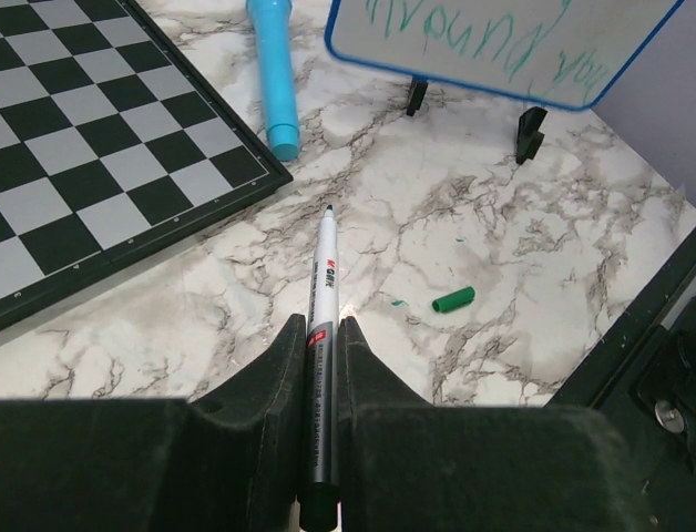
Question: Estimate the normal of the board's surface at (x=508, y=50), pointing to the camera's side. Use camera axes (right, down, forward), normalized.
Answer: [0.15, 0.81, -0.56]

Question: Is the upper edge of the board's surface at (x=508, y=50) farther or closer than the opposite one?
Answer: closer

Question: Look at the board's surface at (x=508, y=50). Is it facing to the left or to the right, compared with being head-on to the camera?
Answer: to the right

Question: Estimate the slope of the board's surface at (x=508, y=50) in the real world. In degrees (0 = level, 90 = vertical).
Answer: 83°

